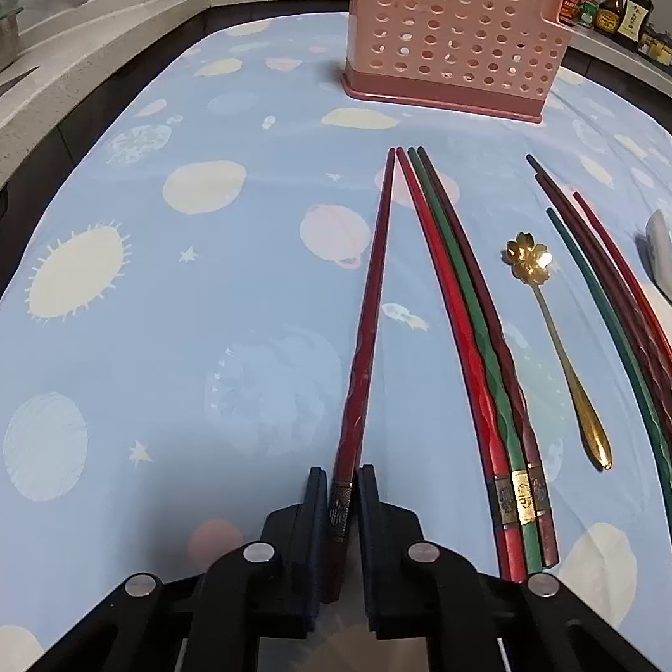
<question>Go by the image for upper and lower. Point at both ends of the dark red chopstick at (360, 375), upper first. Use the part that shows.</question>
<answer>(391, 148) and (324, 602)</answer>
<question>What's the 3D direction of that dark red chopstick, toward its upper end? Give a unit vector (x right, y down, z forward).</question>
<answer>x=0.16, y=-0.83, z=0.53</answer>
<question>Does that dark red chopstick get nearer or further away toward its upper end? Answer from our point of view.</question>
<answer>Further away.</answer>
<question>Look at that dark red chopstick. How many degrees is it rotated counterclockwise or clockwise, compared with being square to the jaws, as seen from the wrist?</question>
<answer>12 degrees clockwise.</answer>
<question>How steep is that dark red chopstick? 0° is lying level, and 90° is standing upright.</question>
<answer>0 degrees.</answer>
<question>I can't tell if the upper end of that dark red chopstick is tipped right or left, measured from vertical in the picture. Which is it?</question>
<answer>Right.</answer>
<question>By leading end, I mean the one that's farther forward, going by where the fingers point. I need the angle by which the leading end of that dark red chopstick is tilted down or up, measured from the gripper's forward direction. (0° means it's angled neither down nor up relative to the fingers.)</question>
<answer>48 degrees up.</answer>
